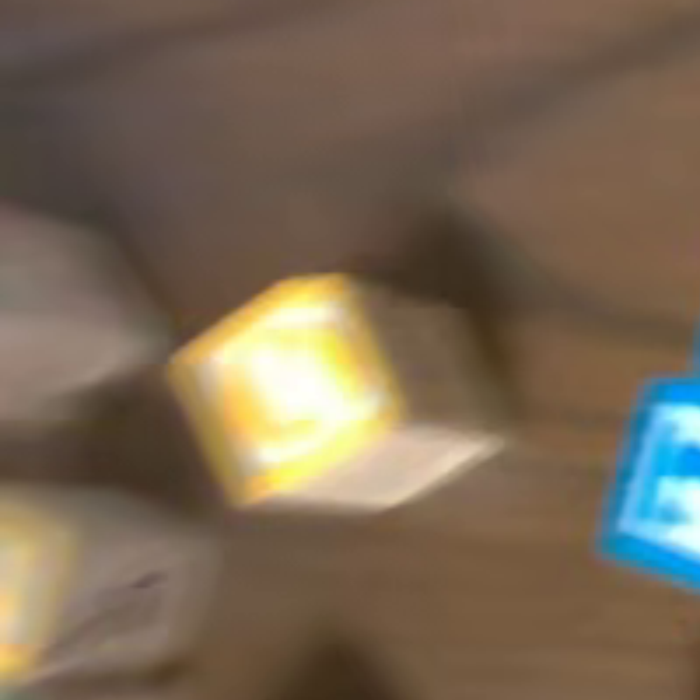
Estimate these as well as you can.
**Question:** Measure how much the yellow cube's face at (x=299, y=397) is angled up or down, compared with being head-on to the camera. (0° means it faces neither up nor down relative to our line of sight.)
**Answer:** Up by 7°

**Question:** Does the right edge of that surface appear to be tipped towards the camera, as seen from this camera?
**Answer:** Yes

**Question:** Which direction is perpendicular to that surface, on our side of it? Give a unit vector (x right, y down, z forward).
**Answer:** (-0.67, -0.12, -0.73)

